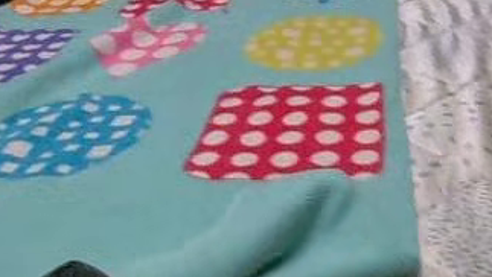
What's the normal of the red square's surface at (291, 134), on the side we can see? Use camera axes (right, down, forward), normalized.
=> x=-0.10, y=-0.88, z=-0.47
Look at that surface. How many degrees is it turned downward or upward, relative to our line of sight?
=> up by 62°
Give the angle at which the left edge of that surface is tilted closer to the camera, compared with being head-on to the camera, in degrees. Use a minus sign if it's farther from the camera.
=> -7
